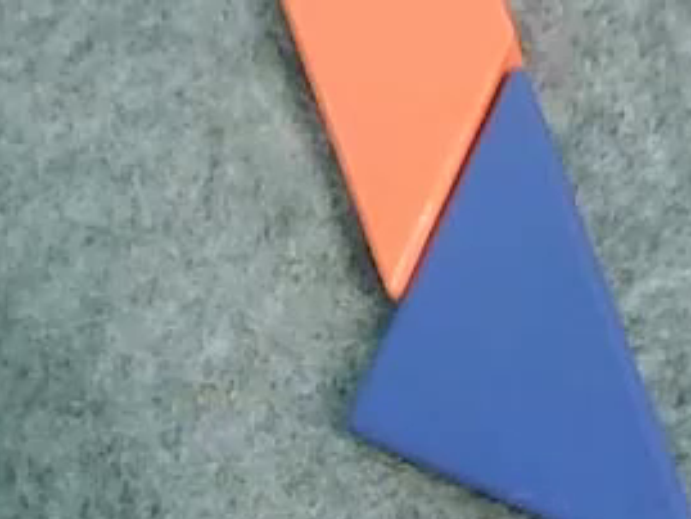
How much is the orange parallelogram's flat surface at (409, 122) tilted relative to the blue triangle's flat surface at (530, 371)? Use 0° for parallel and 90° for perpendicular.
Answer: 1°
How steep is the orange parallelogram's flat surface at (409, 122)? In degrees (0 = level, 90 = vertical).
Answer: 3°
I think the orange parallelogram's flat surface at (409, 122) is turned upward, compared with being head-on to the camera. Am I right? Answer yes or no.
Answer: Yes
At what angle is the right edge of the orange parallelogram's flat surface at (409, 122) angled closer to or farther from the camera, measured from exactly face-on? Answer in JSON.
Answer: {"direction": "closer", "degrees": 22}
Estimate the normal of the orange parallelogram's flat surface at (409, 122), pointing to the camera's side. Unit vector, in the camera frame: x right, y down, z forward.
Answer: [-0.39, -0.37, -0.84]
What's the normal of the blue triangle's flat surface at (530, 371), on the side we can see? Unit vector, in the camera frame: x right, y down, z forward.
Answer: [-0.37, -0.39, -0.85]
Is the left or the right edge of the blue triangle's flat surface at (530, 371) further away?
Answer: Left
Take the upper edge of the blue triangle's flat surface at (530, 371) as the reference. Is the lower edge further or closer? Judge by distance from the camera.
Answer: Closer
